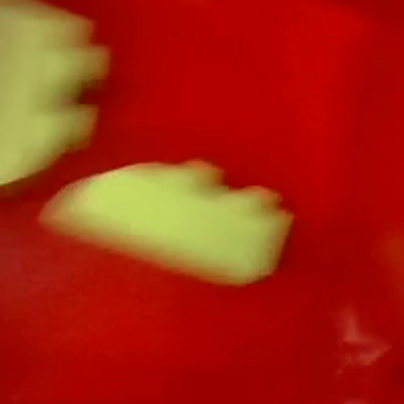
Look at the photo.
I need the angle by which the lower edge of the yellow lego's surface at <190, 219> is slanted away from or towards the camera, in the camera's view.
Towards the camera by 6°

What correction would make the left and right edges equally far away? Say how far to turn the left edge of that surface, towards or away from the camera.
Turn it away from the camera by 4°

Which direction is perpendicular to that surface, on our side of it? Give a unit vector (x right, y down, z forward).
(0.08, -0.12, -0.99)

